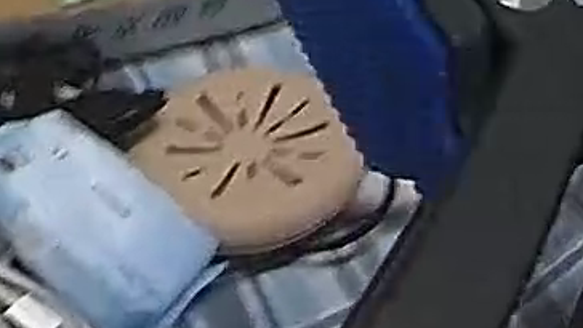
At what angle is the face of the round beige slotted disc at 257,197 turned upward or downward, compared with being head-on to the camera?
40° up

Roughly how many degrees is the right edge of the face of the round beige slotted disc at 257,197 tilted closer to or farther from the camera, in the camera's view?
6° farther

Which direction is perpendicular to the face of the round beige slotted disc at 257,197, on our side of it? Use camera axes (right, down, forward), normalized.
[0.09, -0.66, -0.74]

